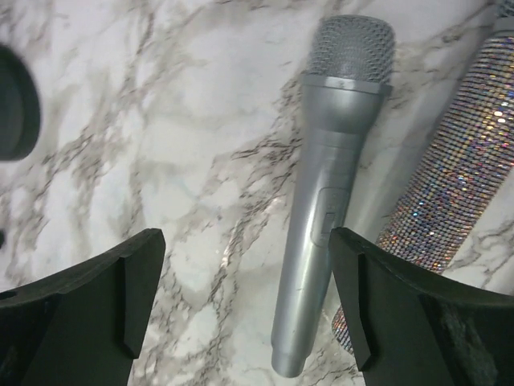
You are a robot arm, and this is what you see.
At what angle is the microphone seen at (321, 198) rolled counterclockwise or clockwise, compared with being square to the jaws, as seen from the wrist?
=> Clockwise by 8°.
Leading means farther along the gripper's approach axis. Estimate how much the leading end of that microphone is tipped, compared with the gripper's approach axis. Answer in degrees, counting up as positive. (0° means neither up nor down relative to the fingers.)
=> 62
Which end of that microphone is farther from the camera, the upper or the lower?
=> The lower end.
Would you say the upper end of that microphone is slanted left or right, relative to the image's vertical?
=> Right.
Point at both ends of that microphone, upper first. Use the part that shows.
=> (357, 15) and (284, 376)
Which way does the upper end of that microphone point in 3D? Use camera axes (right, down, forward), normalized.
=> (0.11, -0.92, -0.37)
